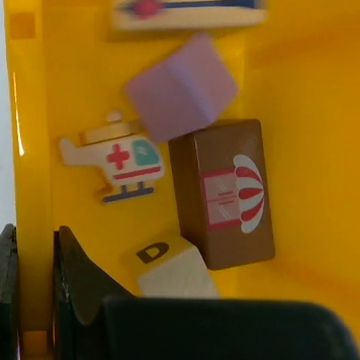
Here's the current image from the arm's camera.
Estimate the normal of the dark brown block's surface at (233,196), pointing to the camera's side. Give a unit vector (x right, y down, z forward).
x=0.39, y=0.10, z=-0.91
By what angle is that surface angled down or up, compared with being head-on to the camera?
Down by 9 deg
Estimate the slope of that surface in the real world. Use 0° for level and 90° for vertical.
39 deg
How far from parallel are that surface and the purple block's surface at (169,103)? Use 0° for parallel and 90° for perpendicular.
44 deg
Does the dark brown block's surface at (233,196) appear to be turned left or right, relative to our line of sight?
Right
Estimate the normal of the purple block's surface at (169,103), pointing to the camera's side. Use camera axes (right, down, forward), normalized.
x=-0.29, y=0.41, z=-0.87
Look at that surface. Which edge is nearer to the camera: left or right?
The right edge
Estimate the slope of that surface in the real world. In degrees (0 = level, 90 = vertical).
24 deg
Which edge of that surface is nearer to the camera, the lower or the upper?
The upper edge
